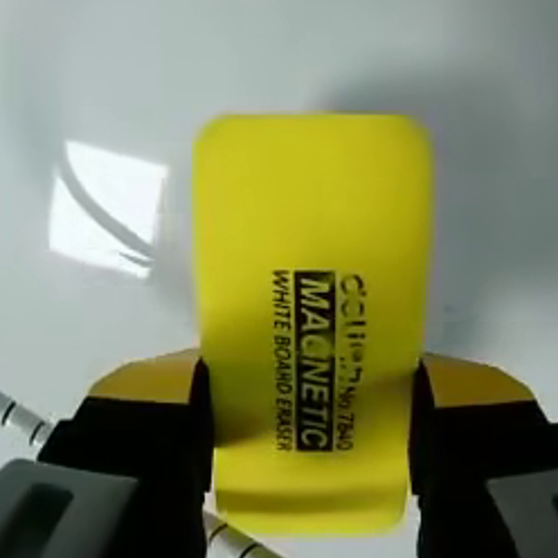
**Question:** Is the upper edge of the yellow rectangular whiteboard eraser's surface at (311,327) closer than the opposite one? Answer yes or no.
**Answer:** yes

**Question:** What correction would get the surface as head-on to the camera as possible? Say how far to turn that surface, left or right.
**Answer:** 0°

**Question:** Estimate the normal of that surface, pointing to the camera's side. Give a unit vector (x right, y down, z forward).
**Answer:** x=-0.07, y=0.26, z=-0.96

